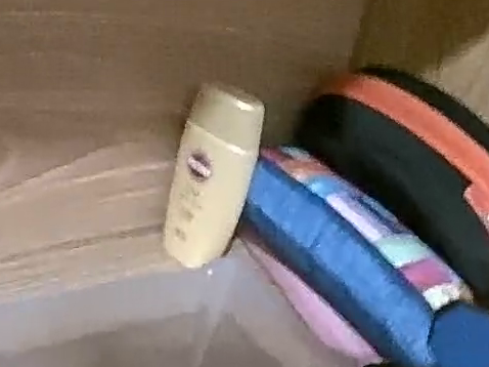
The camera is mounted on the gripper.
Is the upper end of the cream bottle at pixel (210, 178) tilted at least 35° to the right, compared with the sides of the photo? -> No.
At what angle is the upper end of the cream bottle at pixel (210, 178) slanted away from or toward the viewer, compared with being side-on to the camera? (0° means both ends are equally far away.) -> 23° toward the viewer.
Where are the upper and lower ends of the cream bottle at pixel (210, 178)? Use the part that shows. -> (230, 88) and (187, 268)
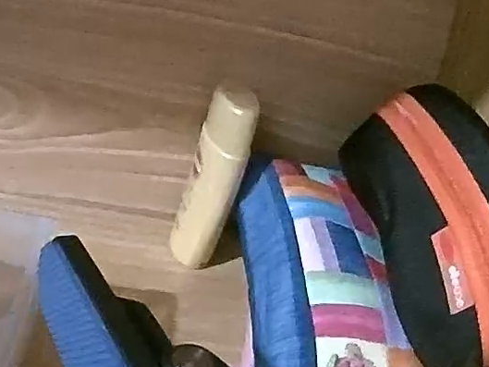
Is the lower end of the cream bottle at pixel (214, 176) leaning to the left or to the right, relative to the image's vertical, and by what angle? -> 17° to the left.
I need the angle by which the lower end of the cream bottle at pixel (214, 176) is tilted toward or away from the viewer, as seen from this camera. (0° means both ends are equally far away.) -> 30° away from the viewer.
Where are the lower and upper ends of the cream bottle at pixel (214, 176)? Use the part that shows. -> (183, 264) and (239, 87)
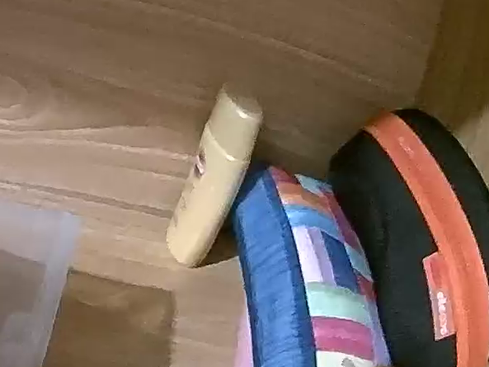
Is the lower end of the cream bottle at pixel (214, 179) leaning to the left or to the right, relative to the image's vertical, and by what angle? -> 20° to the left.
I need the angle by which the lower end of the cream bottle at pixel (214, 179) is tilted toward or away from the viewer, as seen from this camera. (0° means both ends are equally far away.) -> 29° away from the viewer.
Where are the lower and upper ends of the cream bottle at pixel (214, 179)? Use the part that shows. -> (179, 264) and (242, 92)
